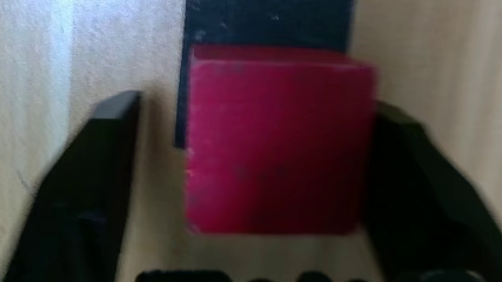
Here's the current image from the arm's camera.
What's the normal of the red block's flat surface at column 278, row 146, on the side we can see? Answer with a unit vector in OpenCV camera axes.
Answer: [0.08, 0.29, -0.95]
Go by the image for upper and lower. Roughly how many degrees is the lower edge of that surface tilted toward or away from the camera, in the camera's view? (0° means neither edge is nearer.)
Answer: away from the camera by 18 degrees
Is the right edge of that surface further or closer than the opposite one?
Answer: further
